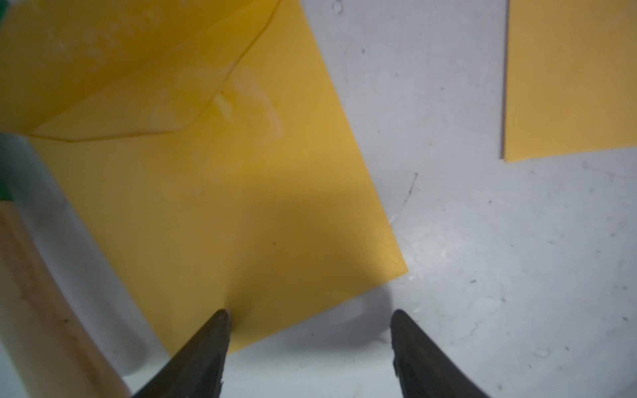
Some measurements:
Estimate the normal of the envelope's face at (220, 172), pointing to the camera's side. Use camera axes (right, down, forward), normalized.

x=0.04, y=0.21, z=-0.98

